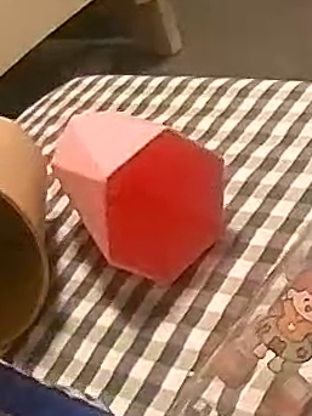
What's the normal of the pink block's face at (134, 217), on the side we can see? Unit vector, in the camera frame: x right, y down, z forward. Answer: x=0.42, y=0.27, z=-0.87
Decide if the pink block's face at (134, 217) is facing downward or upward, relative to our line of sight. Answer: Down.
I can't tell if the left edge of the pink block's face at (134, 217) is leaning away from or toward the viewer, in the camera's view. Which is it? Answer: Toward.
